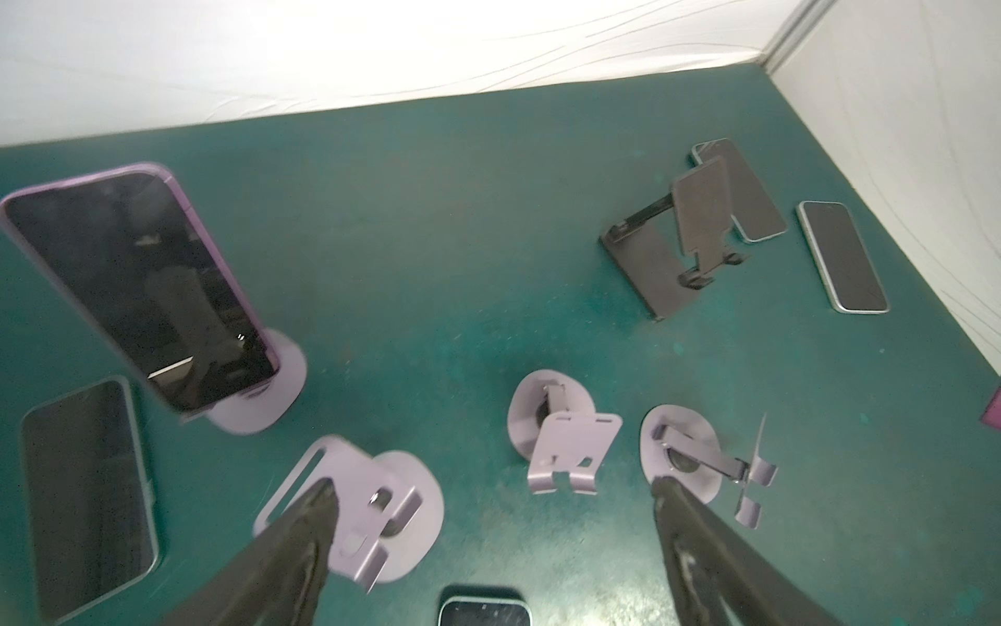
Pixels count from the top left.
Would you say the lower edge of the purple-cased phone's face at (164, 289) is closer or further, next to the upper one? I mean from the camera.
Further.
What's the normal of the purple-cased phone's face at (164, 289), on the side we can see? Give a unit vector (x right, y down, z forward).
x=0.49, y=0.44, z=-0.75
